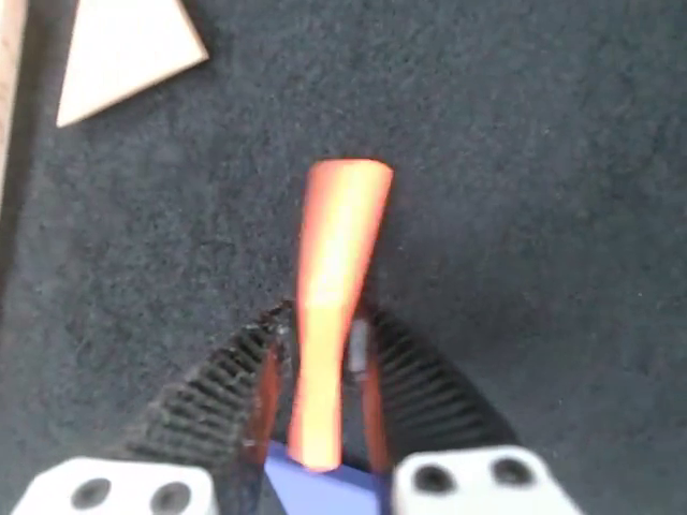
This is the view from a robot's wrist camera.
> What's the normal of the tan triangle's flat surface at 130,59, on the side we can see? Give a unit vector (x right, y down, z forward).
(0.08, 0.33, -0.94)
